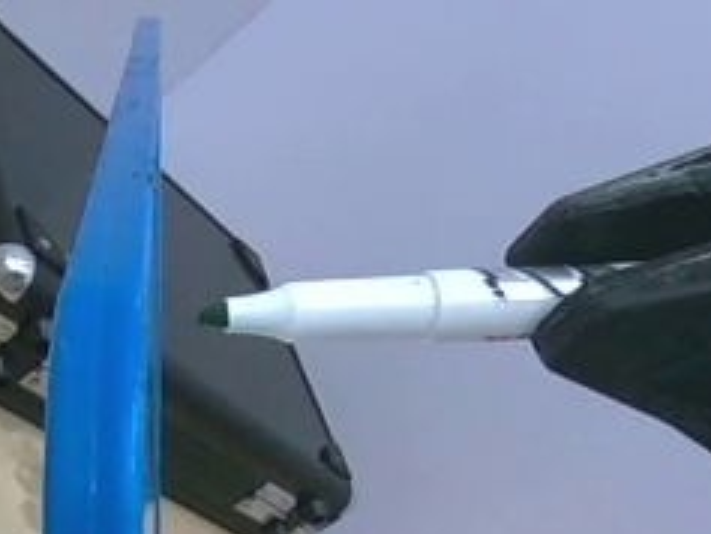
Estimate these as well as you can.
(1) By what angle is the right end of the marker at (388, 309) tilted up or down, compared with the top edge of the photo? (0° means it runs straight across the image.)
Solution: Up by 2°.
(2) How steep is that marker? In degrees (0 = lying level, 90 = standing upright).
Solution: 47°.
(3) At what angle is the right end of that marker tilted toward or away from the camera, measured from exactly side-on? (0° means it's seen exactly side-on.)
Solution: Away by 20°.
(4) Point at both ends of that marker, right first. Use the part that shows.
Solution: (585, 301) and (199, 318)
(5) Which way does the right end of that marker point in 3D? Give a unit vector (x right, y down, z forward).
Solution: (0.95, -0.01, 0.31)
